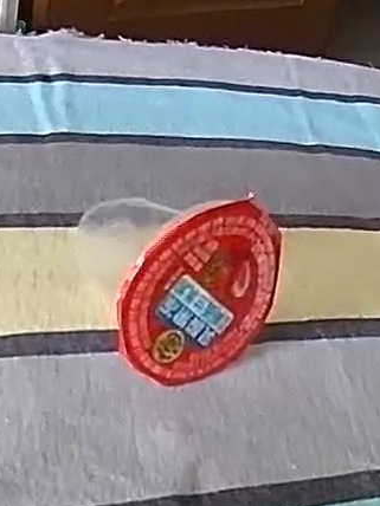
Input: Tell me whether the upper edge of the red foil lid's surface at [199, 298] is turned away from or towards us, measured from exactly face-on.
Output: towards
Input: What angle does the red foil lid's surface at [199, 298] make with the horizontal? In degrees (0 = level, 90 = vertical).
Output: 77 degrees
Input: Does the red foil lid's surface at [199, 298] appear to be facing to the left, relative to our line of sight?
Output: no
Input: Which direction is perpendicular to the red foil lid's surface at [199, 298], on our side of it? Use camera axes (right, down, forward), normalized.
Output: (0.58, 0.40, -0.71)
